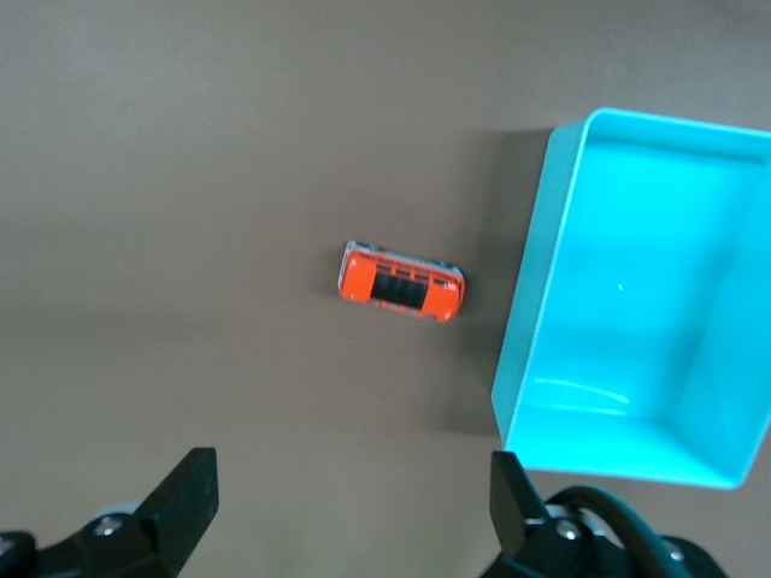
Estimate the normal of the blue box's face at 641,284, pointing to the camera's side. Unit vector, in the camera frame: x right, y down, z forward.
(-0.01, 0.28, -0.96)
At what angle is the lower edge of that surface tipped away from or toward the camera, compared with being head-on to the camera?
18 degrees away
